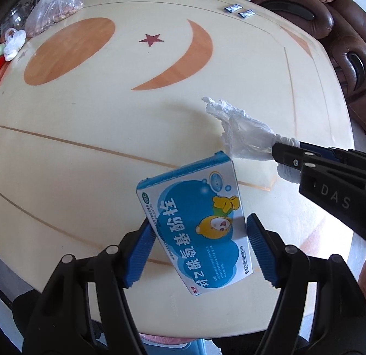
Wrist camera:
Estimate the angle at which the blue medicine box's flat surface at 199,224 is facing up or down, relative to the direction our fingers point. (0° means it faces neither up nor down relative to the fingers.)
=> 0°
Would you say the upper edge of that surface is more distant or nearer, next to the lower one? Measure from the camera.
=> Nearer
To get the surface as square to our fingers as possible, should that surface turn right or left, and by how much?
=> Turn it 7° left
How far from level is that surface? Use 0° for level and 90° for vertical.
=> 23°
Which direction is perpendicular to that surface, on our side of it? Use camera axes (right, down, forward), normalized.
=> [0.02, 0.27, -0.96]
